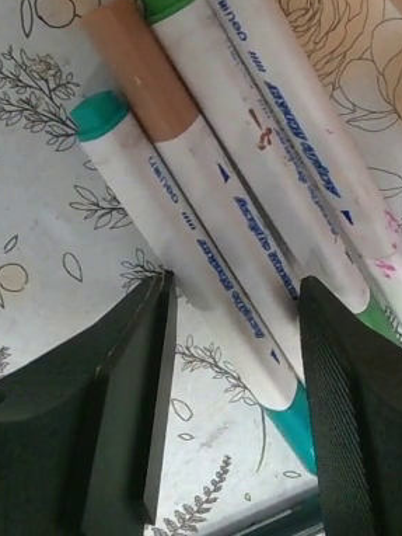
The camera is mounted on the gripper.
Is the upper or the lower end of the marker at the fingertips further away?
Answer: Lower.
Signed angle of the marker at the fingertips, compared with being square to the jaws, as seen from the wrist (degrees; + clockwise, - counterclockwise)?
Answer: -32
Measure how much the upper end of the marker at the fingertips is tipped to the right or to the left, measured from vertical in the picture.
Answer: 33° left.
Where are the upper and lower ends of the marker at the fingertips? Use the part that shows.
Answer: 87,98 and 326,465
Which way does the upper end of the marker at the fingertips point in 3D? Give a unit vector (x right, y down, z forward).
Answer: [-0.50, -0.77, -0.39]
